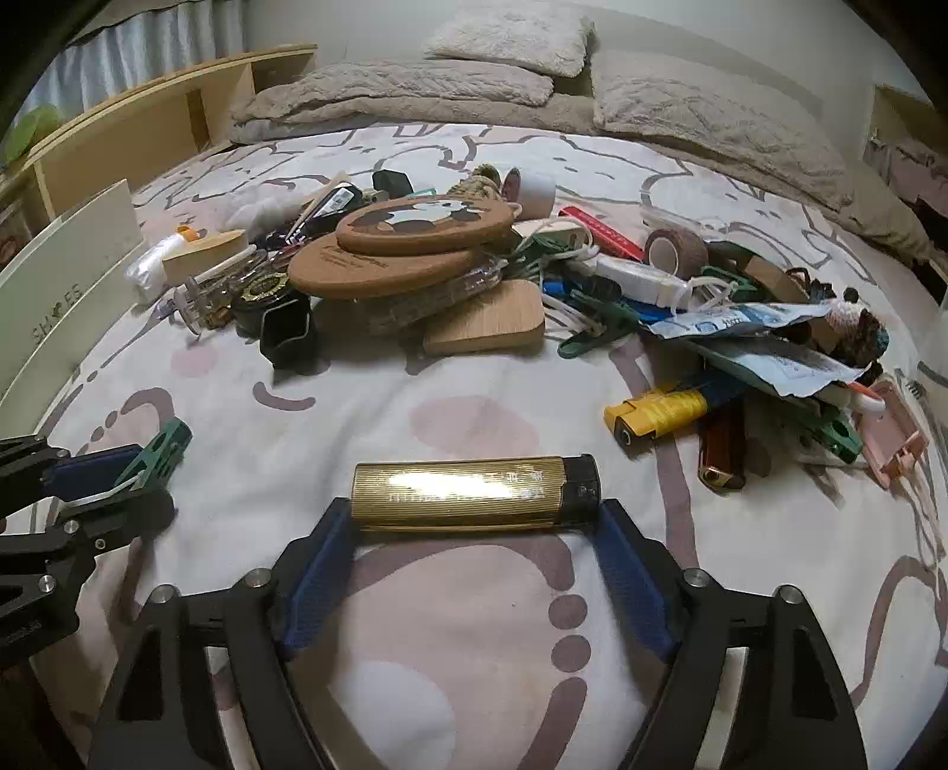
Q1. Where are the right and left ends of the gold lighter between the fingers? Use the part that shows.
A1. (600, 491) and (351, 497)

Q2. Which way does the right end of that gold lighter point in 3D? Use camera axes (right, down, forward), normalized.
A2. (1.00, -0.02, 0.01)

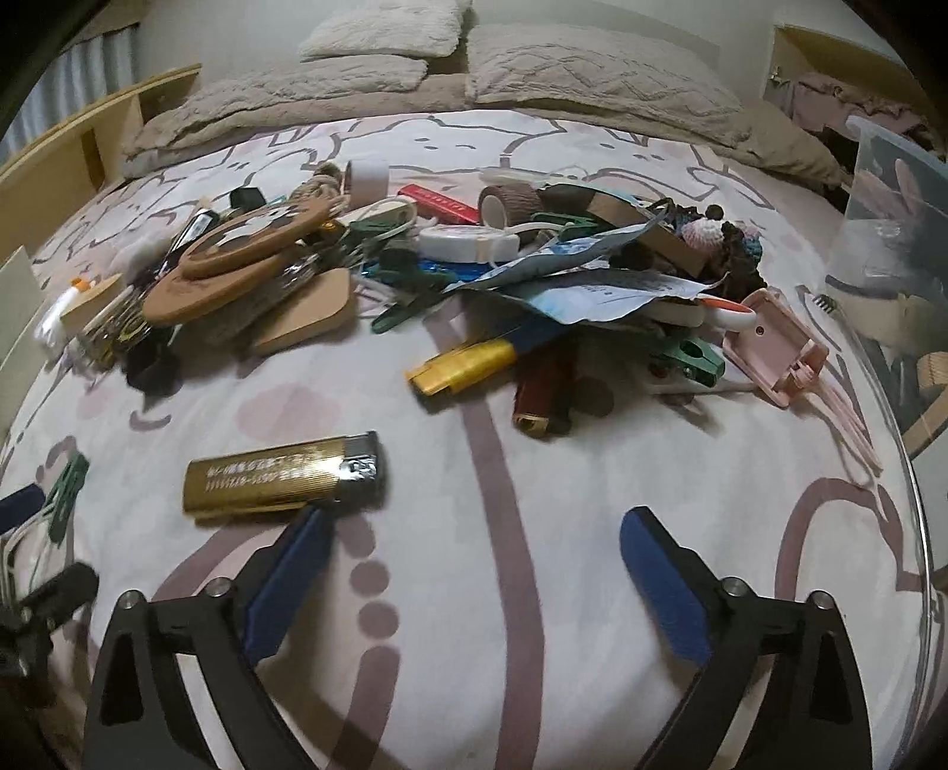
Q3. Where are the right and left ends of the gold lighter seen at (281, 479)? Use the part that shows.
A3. (382, 462) and (180, 493)

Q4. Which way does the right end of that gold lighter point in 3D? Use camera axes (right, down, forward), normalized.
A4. (0.97, -0.17, 0.16)

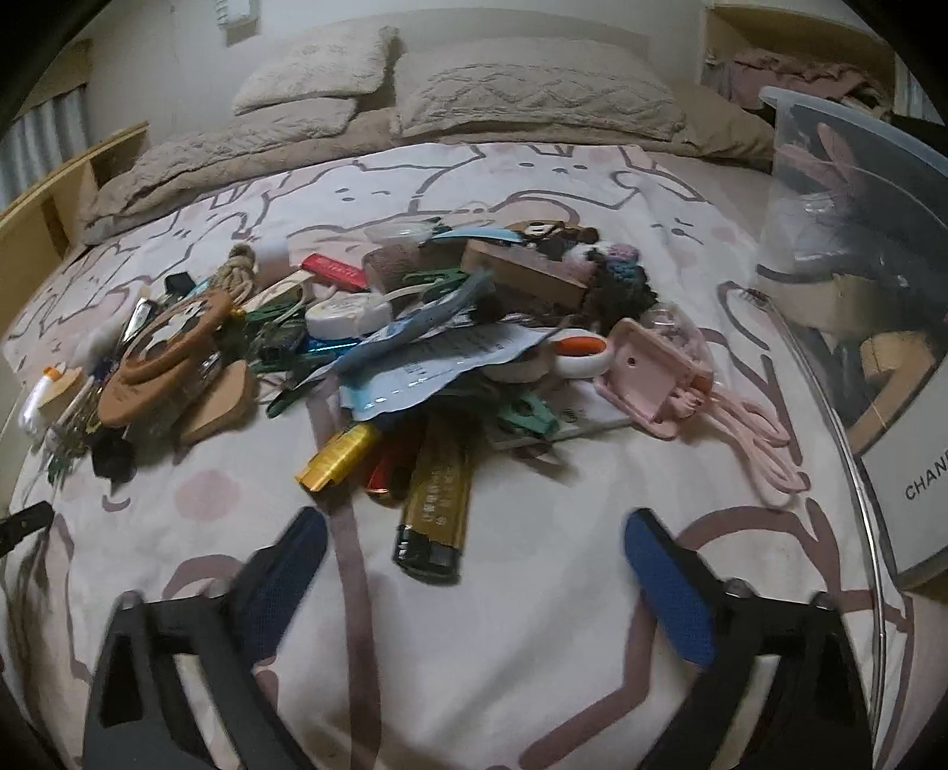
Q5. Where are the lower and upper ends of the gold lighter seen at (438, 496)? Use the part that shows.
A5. (424, 580) and (453, 413)

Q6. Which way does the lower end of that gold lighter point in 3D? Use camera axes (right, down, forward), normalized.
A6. (-0.10, 0.67, -0.74)

